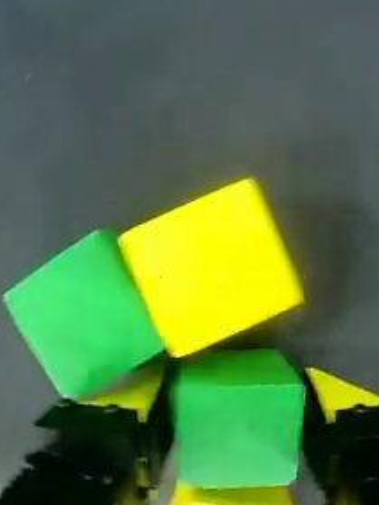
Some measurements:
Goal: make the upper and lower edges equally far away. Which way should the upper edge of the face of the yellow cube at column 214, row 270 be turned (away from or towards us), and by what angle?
turn it away from us by 7 degrees
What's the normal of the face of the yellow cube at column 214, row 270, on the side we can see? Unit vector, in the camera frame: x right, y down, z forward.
[-0.04, 0.07, -1.00]
